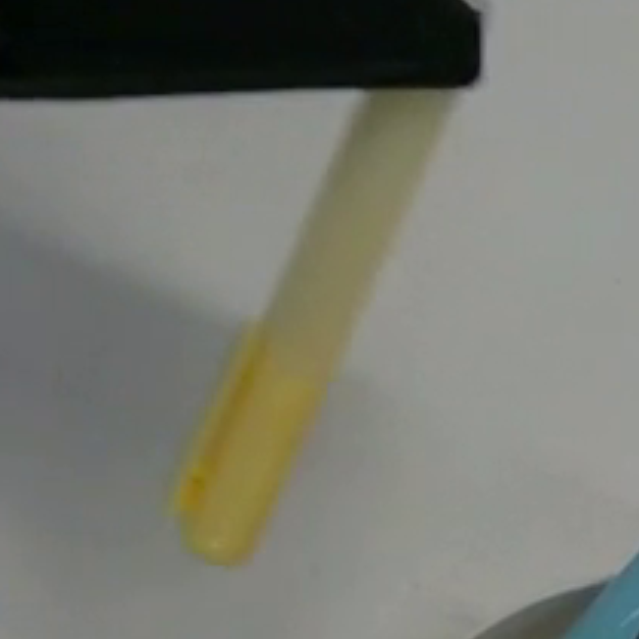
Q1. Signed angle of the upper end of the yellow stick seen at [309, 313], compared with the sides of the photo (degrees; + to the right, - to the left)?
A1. 25

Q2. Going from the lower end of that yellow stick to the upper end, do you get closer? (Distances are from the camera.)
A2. yes

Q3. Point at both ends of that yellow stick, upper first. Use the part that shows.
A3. [419, 77] and [197, 555]

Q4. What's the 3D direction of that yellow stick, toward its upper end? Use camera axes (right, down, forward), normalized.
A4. [0.40, -0.89, -0.21]

